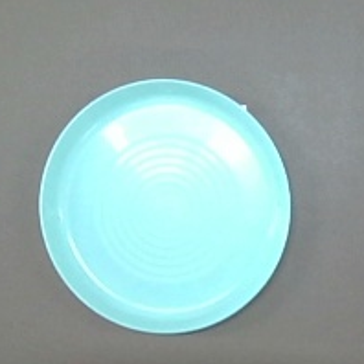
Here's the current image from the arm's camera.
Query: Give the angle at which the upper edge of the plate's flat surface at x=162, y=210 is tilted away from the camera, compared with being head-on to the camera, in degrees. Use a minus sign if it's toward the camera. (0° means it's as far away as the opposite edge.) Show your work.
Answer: Normal (right, down, forward): (-0.11, -0.05, -0.99)
Result: 1
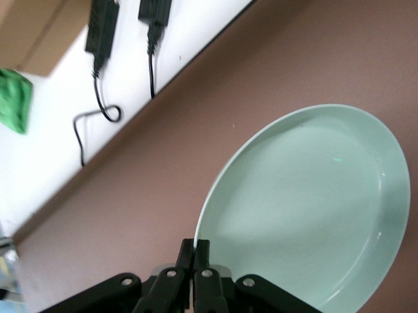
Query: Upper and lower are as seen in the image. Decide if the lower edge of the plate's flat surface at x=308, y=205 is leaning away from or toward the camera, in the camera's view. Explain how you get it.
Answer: Normal (right, down, forward): (0.24, 0.20, -0.95)
Result: Away from the camera.
